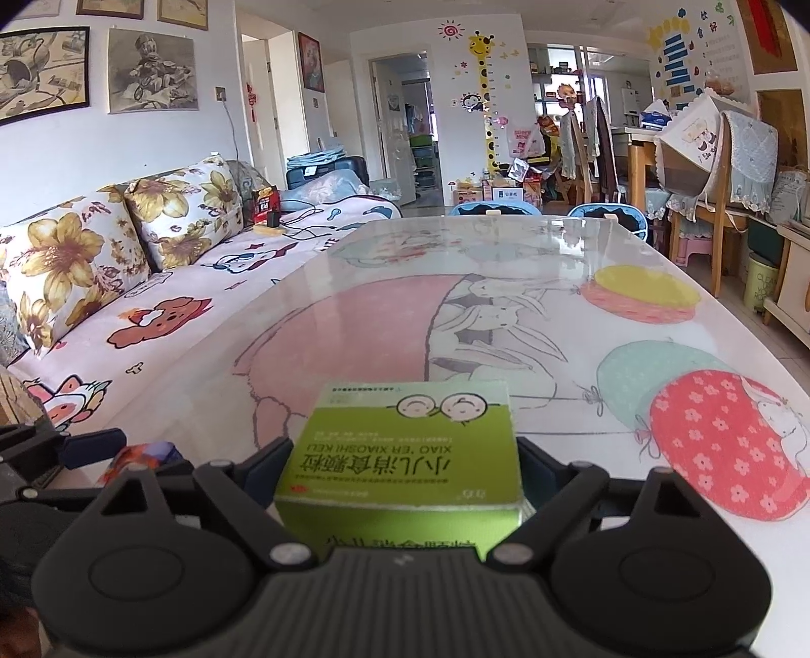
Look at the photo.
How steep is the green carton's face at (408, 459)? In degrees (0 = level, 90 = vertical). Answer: 8 degrees
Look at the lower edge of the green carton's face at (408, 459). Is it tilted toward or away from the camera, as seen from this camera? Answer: Toward
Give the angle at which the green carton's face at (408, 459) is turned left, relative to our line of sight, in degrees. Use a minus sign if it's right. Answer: 6
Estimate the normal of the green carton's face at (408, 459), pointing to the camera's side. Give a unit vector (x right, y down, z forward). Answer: [-0.09, -0.83, -0.55]
